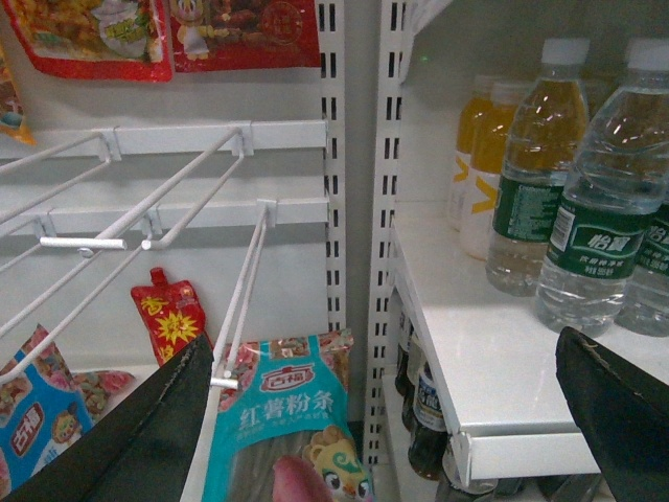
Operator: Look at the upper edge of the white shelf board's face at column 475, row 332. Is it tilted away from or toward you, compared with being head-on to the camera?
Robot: away
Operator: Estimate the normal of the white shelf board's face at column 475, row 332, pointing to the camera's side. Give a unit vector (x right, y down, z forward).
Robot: [-0.03, -0.88, -0.47]
